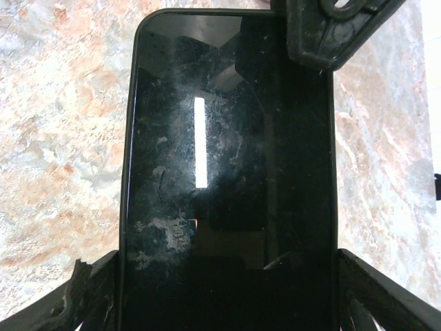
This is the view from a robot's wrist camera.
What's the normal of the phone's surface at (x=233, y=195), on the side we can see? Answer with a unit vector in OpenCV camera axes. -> [0.01, -0.12, -0.99]
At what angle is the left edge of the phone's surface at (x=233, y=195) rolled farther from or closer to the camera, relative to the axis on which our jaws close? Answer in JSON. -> {"direction": "closer", "degrees": 2}
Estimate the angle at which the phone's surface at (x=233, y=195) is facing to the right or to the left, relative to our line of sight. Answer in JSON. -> {"direction": "right", "degrees": 3}
